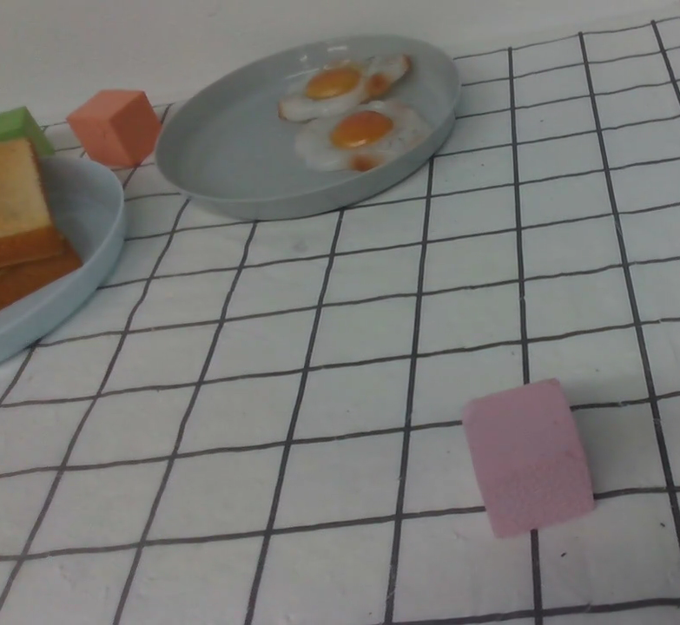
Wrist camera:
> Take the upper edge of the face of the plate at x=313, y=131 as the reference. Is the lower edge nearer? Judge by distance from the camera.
Yes.
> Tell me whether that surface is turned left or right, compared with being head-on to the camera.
Left.
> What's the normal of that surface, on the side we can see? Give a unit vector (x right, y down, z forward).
[-0.38, -0.66, -0.64]
